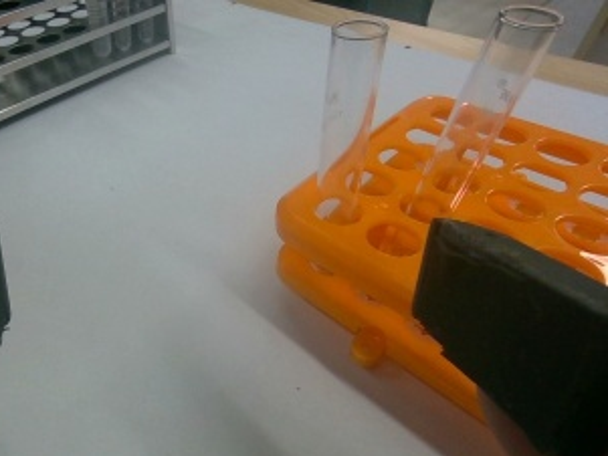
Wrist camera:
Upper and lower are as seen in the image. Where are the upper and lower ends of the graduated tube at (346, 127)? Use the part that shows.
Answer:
(358, 20) and (334, 222)
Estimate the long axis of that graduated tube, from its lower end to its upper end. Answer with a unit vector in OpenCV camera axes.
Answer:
(0.04, -0.75, -0.66)
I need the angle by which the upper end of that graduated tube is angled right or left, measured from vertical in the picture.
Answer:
7° right
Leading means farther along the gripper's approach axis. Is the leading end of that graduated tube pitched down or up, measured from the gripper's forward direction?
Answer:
down
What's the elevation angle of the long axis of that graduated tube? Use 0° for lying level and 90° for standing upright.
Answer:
85°
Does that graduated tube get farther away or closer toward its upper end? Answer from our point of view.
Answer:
closer
